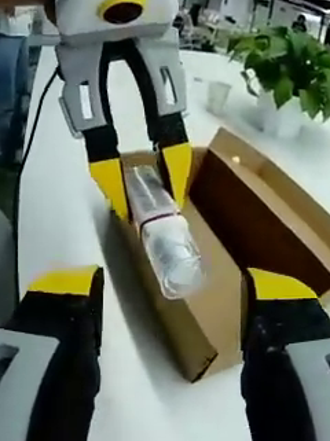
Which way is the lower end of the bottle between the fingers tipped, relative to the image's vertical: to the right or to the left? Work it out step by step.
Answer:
Ends: lower (189, 294); upper (135, 166)
Result: Right.
